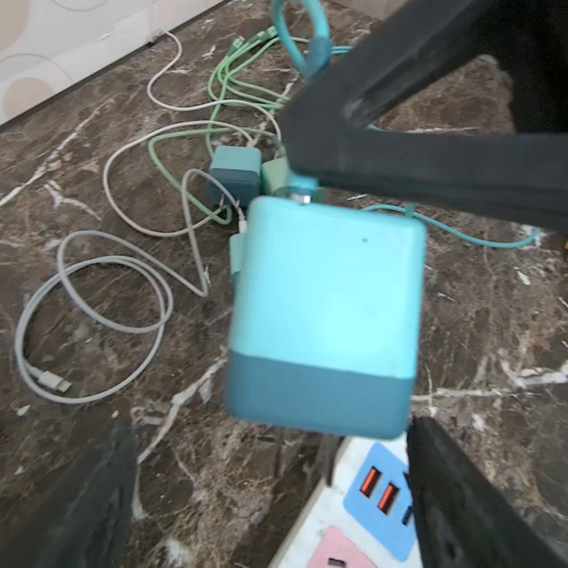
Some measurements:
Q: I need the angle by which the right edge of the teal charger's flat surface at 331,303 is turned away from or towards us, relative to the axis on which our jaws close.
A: 2 deg towards
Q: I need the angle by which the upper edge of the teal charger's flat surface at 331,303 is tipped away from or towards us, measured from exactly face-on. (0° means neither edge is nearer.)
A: 6 deg towards
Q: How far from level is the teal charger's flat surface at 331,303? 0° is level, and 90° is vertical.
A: 32 deg
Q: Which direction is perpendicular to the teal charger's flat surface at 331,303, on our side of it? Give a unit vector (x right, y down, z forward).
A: x=0.01, y=0.05, z=-1.00
